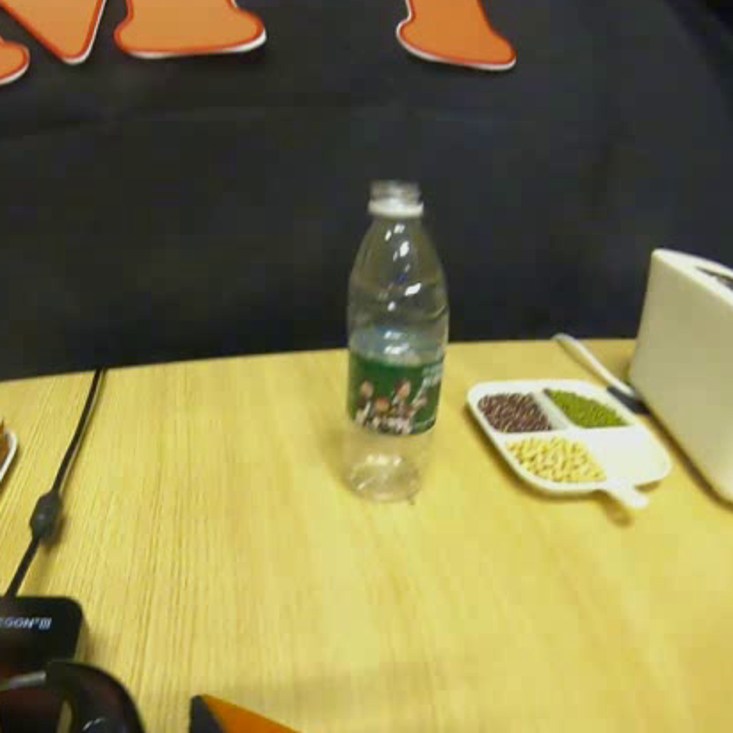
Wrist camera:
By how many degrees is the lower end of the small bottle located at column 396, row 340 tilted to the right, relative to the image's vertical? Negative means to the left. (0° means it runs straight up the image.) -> -3
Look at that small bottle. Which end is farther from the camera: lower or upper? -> The lower end.
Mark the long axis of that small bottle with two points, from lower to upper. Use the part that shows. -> column 377, row 499 and column 392, row 181
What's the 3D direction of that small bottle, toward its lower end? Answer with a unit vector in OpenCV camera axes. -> (-0.07, 0.96, 0.29)
